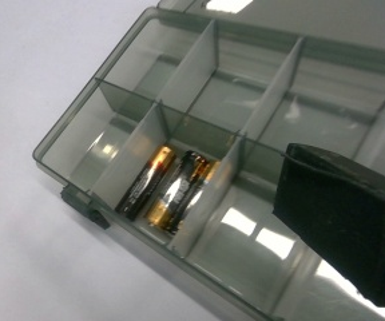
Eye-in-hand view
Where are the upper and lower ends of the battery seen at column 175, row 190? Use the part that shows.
column 199, row 154 and column 152, row 226
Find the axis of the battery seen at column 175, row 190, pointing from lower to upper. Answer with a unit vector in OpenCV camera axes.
[0.48, -0.78, 0.41]
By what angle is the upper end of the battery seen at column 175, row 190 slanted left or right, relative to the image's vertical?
Right by 33 deg.
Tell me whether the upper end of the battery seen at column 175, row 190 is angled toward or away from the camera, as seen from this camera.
Away.
